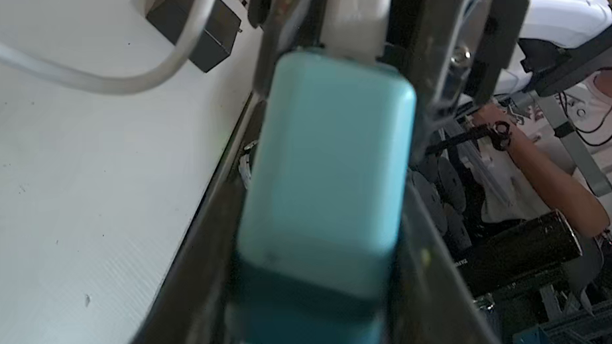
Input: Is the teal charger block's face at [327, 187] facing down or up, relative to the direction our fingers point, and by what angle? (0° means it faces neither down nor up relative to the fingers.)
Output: Up by 42°
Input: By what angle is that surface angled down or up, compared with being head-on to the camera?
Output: Down by 11°
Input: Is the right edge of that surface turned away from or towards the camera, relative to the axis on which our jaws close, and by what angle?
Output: Towards by 2°
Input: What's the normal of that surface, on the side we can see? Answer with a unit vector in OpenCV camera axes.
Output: [-0.06, 0.16, -0.98]
